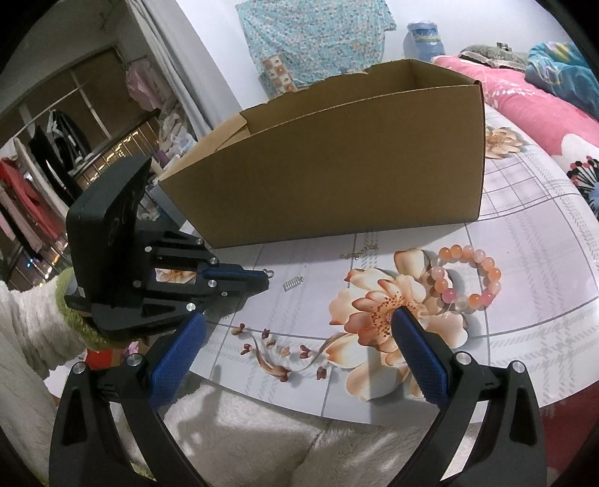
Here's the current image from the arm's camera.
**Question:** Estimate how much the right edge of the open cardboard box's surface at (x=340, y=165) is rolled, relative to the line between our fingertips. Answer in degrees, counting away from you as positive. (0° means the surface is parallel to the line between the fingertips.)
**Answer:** -13

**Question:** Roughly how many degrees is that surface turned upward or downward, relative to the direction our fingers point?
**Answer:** Down by 39 degrees.

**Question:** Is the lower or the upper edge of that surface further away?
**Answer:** Lower.

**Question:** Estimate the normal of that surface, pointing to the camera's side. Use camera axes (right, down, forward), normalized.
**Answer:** [-0.22, 0.77, -0.60]

